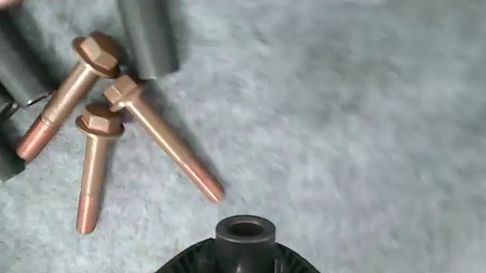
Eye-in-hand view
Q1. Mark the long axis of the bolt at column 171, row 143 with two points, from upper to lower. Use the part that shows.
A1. column 114, row 81 and column 221, row 199

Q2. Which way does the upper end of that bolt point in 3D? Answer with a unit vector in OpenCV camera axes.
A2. [-0.57, -0.74, -0.36]

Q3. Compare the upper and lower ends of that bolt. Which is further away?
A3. lower

